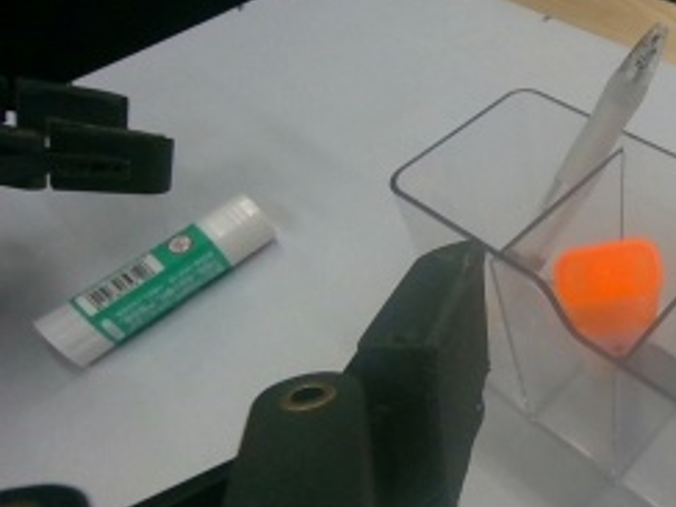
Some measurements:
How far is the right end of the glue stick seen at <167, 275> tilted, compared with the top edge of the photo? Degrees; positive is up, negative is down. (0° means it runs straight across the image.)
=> 32
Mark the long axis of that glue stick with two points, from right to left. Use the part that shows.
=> <262, 215> and <54, 346>
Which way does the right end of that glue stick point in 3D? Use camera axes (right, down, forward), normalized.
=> [0.77, -0.59, 0.22]
